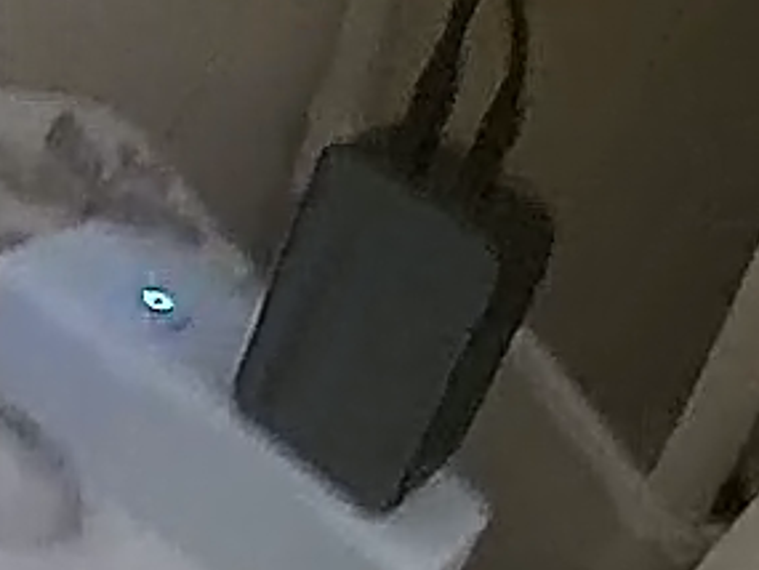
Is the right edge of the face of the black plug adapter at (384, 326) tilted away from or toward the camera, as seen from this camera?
toward the camera
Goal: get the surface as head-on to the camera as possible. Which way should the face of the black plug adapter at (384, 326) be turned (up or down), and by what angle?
turn it up by 18°
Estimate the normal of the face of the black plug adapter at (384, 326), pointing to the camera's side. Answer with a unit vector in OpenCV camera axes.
(-0.33, 0.28, -0.90)
